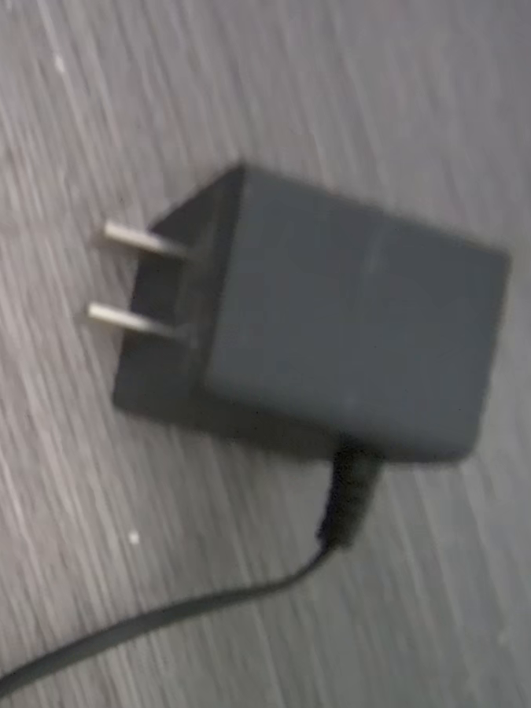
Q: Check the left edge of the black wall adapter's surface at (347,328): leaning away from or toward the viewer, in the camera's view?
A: toward the viewer
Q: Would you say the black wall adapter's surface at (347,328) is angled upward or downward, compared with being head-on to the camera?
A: upward
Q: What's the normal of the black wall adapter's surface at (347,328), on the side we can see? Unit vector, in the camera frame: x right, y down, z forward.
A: (0.66, -0.17, -0.73)
